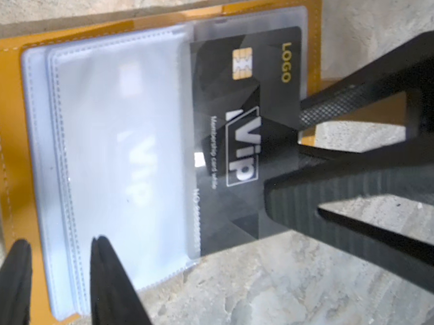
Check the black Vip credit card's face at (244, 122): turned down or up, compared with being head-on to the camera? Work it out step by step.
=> Normal (right, down, forward): x=0.61, y=0.34, z=-0.71
Result: down
